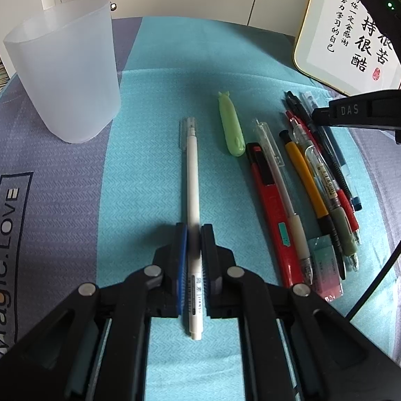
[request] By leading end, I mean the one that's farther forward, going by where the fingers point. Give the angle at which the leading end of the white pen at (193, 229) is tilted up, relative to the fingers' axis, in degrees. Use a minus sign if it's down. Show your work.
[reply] Ends: upper (191, 117); lower (197, 339)
Axis, lower to upper (right, down, forward): [-0.04, -0.93, 0.37]
Fingers: [-0.03, -0.37, 0.93]
Result: 47
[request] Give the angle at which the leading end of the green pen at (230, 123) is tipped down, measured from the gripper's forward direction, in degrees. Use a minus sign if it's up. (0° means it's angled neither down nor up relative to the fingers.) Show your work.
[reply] Ends: upper (222, 91); lower (238, 156)
Axis, lower to upper (right, down, forward): [-0.09, -0.92, 0.38]
Fingers: [-0.03, -0.37, 0.93]
Result: -45
